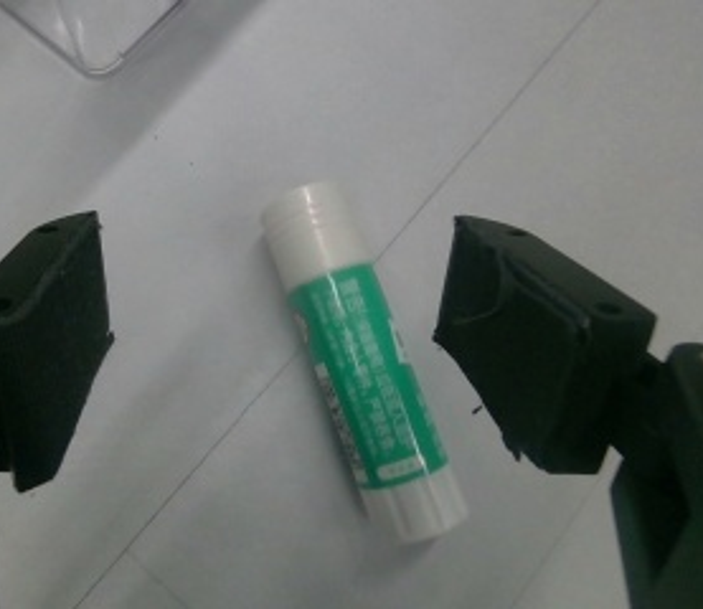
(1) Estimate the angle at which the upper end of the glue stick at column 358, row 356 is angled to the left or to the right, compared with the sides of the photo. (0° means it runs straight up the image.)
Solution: 21 deg left
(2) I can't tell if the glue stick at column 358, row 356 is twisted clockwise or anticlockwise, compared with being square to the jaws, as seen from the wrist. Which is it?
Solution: anticlockwise
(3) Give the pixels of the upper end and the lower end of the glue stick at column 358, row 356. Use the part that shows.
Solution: column 294, row 189 and column 427, row 539
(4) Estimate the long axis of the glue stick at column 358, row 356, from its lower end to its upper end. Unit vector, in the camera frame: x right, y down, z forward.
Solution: (-0.35, -0.93, 0.11)
